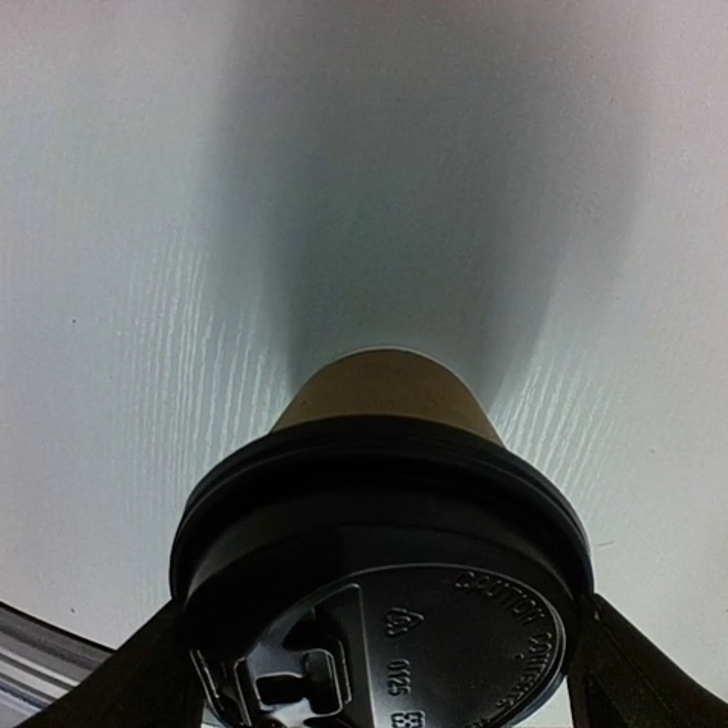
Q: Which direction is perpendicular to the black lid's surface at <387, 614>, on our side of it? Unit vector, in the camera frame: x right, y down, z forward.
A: [0.04, 0.28, -0.96]
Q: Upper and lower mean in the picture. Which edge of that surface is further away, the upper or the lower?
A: The lower edge.
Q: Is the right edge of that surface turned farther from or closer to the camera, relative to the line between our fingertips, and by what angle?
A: 4 degrees farther from the camera.
